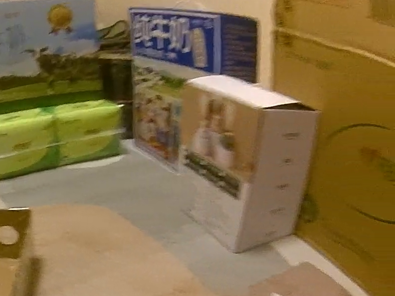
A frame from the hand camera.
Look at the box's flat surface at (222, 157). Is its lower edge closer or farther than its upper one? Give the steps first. Normal (right, down, forward): x=-0.73, y=0.12, z=-0.67
Result: Farther
